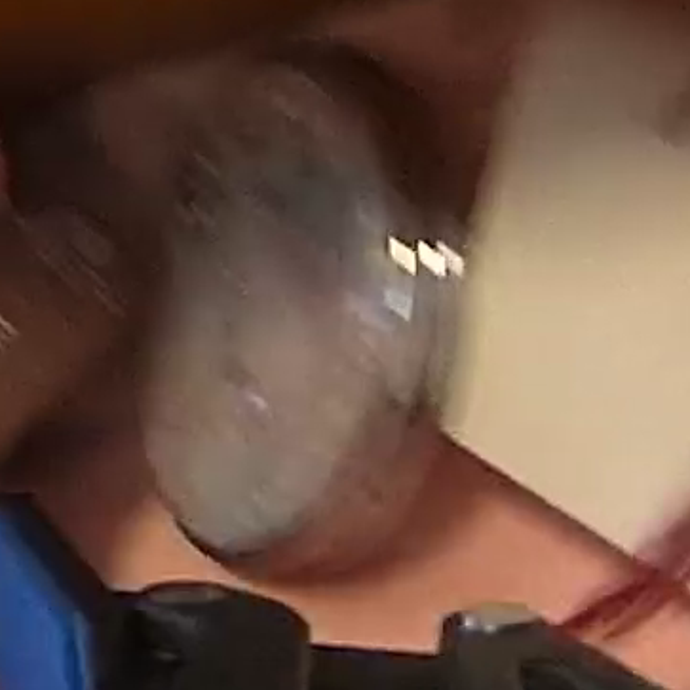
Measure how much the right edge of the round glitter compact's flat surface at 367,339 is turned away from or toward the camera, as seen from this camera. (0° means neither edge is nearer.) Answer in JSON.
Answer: {"direction": "toward", "degrees": 38}
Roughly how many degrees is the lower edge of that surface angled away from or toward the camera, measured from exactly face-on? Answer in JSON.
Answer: {"direction": "away", "degrees": 3}
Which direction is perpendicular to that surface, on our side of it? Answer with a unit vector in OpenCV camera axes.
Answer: x=-0.62, y=0.05, z=-0.78
